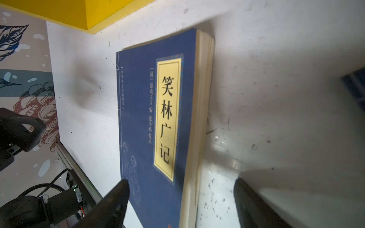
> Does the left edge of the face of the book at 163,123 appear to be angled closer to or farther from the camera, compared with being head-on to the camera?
Farther from the camera.
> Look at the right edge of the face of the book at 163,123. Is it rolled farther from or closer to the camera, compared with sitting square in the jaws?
Closer to the camera.
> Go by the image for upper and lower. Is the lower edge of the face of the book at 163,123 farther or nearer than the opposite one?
Farther.
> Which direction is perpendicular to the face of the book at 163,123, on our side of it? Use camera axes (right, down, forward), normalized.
x=-0.67, y=0.09, z=-0.73
